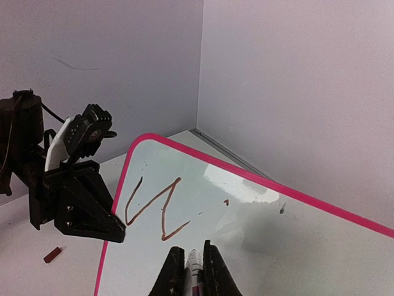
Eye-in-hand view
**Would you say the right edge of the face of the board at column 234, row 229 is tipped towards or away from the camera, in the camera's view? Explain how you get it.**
Normal (right, down, forward): [-0.40, -0.11, -0.91]
Result: Towards

